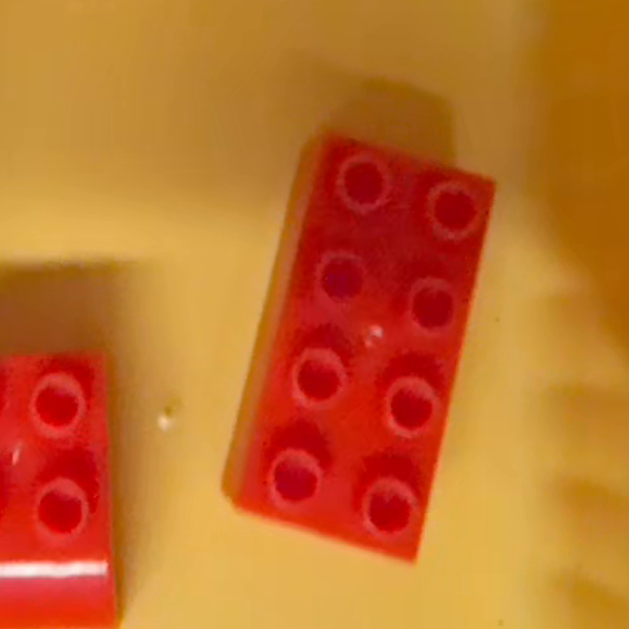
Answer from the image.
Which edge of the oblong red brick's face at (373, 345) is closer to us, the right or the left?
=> Left
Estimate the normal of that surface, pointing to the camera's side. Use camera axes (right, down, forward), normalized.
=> x=0.19, y=0.00, z=-0.98
